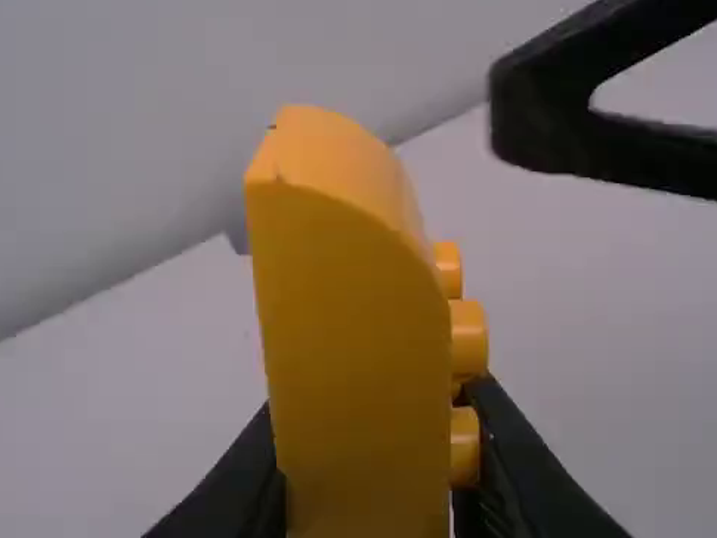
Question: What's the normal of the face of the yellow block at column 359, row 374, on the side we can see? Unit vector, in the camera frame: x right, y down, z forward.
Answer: x=0.01, y=0.43, z=-0.90

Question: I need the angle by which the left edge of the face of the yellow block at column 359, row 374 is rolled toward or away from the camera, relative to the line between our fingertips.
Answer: toward by 3°

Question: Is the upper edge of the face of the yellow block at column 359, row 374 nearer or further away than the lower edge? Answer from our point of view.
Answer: nearer

